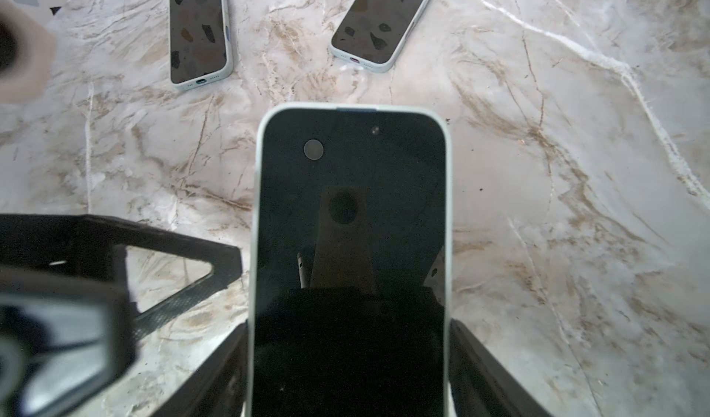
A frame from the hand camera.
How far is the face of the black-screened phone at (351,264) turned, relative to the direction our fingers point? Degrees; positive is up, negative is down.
30
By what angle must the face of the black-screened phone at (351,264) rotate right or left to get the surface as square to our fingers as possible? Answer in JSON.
{"turn": "left", "degrees": 2}
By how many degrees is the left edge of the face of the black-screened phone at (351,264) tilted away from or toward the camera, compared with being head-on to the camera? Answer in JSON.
{"direction": "toward", "degrees": 3}
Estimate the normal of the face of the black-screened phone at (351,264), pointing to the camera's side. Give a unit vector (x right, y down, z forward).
[0.06, 0.00, -1.00]
